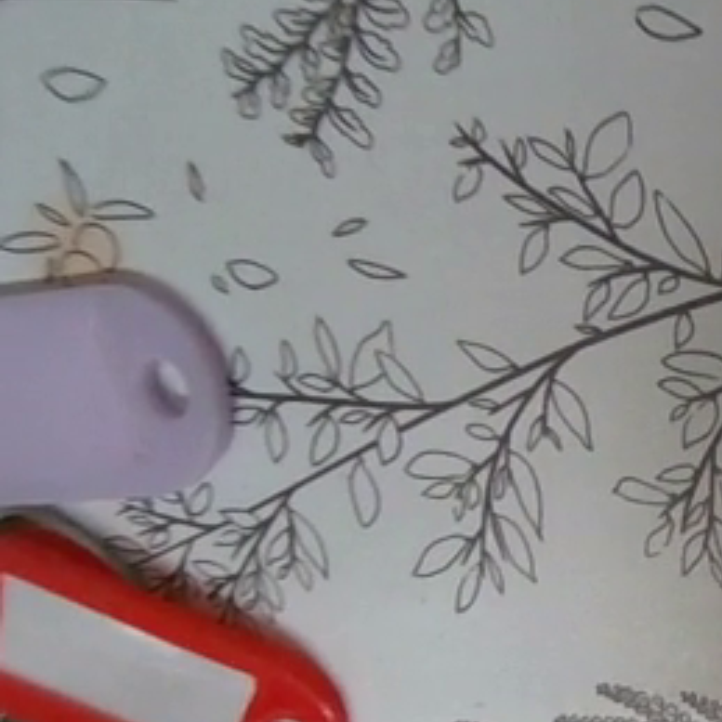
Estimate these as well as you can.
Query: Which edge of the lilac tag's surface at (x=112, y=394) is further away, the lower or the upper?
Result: Lower.
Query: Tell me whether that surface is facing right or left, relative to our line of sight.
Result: Left.
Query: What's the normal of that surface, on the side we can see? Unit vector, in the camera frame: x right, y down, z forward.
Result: x=-0.61, y=0.26, z=-0.75
